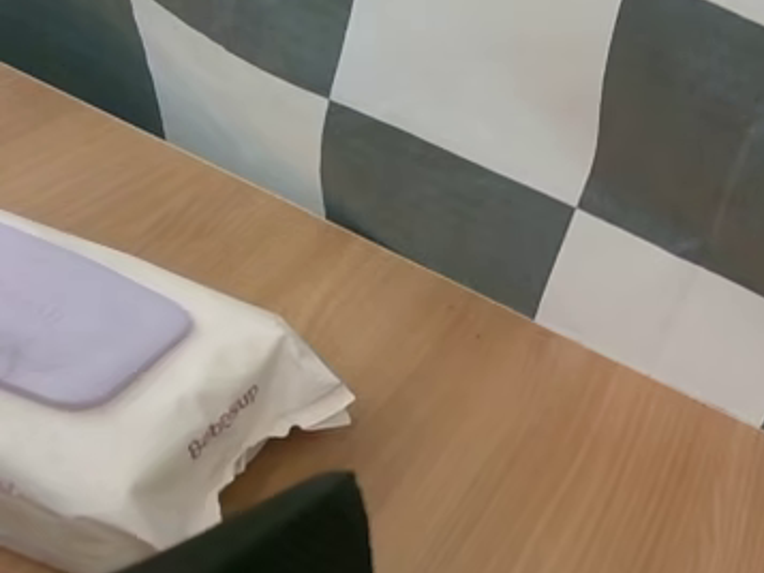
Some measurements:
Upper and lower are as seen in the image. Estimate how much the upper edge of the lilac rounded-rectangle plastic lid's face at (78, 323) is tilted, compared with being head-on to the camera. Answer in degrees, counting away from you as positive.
45
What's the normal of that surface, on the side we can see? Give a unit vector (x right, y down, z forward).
x=0.13, y=-0.73, z=-0.67
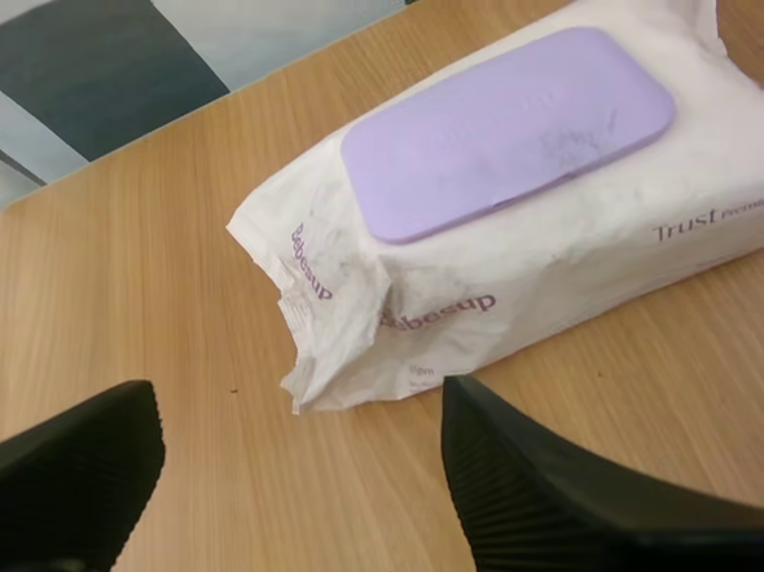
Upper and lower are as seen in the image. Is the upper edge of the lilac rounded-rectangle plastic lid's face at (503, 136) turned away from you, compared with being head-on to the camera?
Yes
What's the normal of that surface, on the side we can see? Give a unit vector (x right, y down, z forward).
x=-0.30, y=-0.44, z=-0.85
